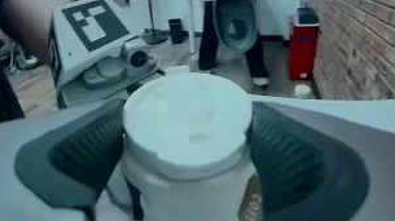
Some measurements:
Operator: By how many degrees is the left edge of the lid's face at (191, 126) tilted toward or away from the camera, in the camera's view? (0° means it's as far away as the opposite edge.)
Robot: Away by 4°.
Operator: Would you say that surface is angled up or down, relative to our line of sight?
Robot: Up.
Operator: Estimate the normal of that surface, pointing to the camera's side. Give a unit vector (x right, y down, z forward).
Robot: (-0.03, -0.50, -0.86)
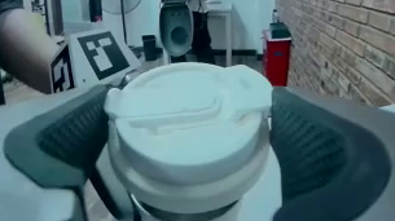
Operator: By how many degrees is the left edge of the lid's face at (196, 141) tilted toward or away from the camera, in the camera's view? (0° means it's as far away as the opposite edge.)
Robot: Away by 4°.
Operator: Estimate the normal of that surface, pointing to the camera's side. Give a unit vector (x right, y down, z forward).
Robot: (-0.05, -0.54, -0.84)
